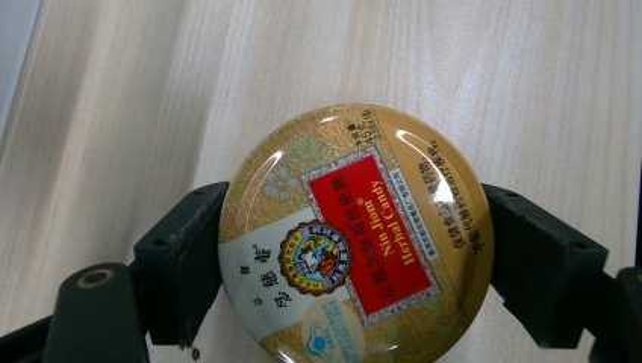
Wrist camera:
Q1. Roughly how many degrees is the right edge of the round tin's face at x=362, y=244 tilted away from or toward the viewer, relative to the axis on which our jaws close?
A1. 0 degrees

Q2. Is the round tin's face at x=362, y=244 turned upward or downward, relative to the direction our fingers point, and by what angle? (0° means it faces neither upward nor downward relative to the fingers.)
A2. up by 22 degrees

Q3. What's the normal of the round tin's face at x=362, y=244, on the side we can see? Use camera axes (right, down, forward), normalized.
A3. (-0.01, -0.05, -1.00)

